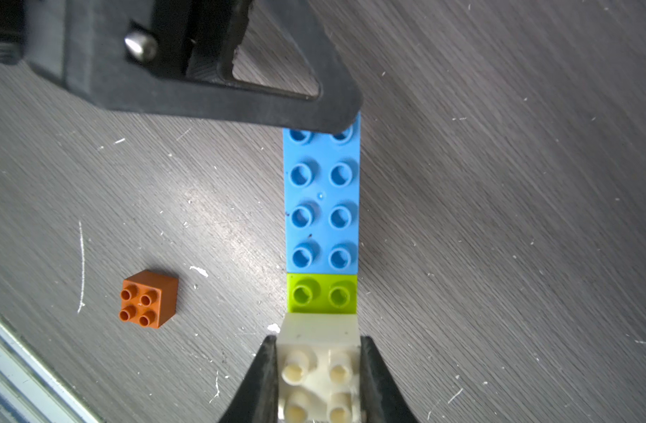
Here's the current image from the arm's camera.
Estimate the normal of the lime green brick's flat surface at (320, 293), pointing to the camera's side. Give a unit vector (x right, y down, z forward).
x=-0.06, y=0.01, z=-1.00
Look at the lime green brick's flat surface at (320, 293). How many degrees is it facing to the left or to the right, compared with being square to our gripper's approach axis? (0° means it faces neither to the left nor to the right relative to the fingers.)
left by 2°
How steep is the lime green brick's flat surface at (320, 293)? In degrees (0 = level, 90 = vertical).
8°
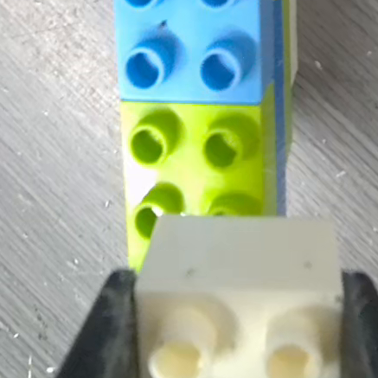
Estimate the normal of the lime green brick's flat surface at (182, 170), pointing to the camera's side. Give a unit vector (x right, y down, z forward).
x=-0.28, y=0.42, z=-0.86
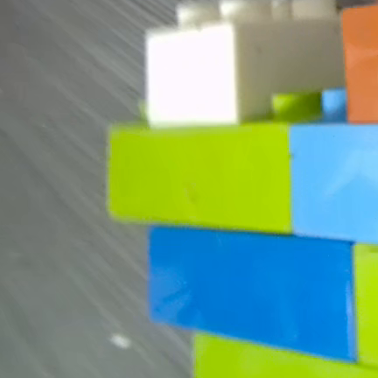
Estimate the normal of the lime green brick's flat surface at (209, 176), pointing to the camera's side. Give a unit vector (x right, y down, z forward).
x=-0.87, y=0.22, z=-0.44
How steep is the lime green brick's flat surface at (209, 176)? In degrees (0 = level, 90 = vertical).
2°
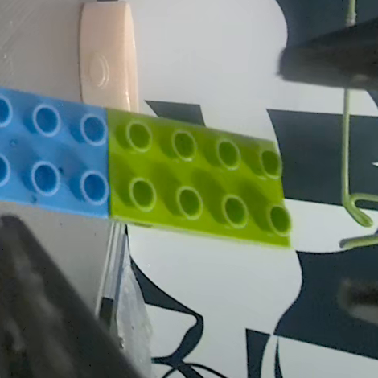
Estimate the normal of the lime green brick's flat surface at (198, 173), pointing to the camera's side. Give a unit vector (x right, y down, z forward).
x=0.61, y=-0.10, z=-0.79
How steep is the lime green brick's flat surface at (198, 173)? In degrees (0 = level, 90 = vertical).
53°
